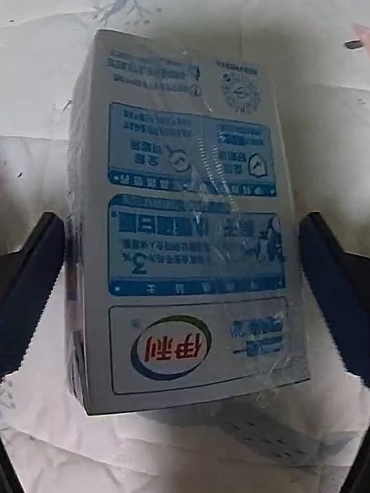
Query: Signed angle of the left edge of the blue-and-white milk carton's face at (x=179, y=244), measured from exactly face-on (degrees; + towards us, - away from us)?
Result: 22
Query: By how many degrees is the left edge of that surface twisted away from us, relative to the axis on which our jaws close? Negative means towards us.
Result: -21
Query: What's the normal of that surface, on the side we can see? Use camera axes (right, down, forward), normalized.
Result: [0.38, -0.09, -0.92]
